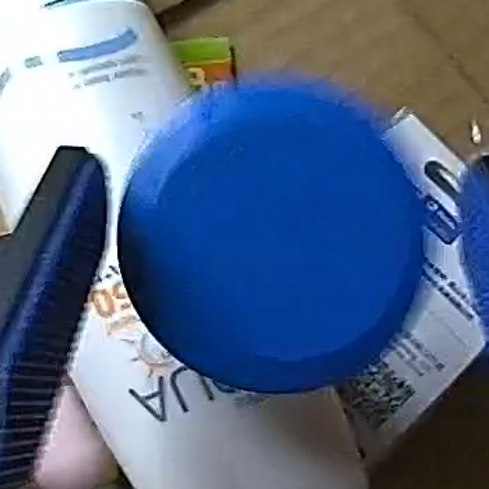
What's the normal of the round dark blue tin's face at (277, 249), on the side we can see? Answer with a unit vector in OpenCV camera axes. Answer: (0.09, 0.07, -0.99)
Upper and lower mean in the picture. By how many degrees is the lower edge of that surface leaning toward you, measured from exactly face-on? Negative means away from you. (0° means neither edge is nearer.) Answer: -4
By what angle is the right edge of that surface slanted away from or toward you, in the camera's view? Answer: 8 degrees away from me
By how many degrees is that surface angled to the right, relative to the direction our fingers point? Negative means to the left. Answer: 8
